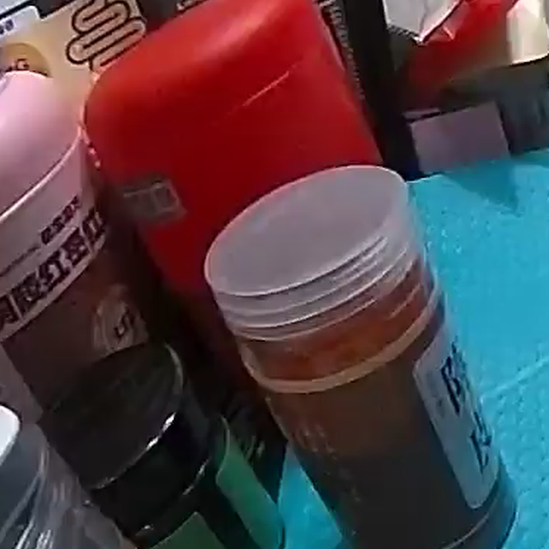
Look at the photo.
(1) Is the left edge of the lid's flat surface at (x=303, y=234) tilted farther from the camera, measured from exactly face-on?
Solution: yes
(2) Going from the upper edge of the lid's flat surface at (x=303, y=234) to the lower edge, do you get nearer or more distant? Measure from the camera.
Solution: nearer
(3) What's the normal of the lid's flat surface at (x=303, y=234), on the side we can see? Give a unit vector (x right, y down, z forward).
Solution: x=-0.39, y=-0.77, z=-0.51
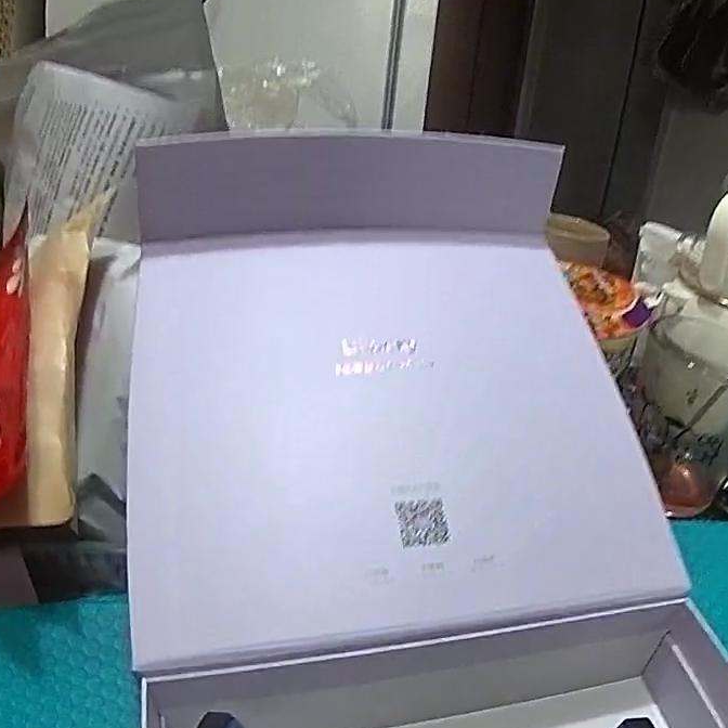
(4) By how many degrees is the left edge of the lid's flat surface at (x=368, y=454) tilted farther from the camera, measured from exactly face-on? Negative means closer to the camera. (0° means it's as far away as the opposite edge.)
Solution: -8
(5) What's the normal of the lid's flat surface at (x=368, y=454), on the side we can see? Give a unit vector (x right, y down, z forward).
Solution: x=0.12, y=-0.64, z=-0.76
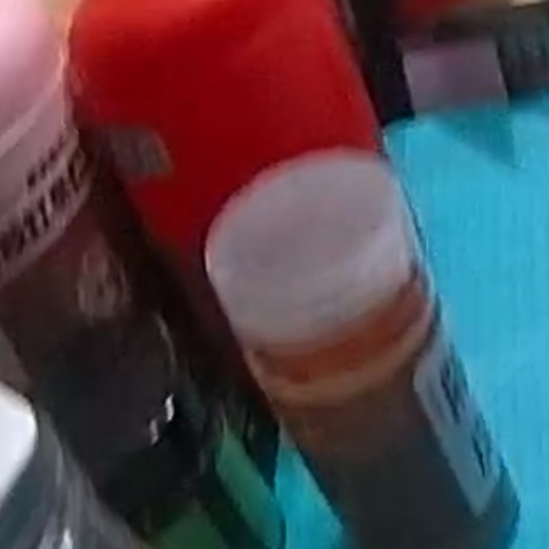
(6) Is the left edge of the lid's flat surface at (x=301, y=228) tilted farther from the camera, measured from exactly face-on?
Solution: yes
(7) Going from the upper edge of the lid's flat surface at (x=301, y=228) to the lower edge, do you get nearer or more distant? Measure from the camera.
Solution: nearer
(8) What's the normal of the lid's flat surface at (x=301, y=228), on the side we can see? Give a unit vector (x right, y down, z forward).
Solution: x=-0.36, y=-0.72, z=-0.60
